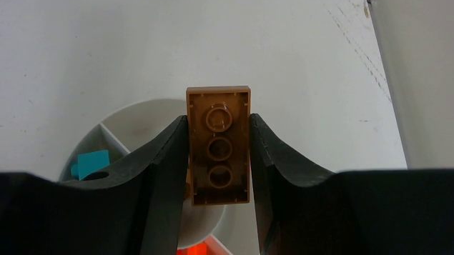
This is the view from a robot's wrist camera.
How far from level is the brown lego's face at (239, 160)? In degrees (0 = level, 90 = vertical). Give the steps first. Normal (right, down, forward): (0.07, 0.34, -0.94)
Up: (0.33, -0.30, -0.89)
Result: 40°
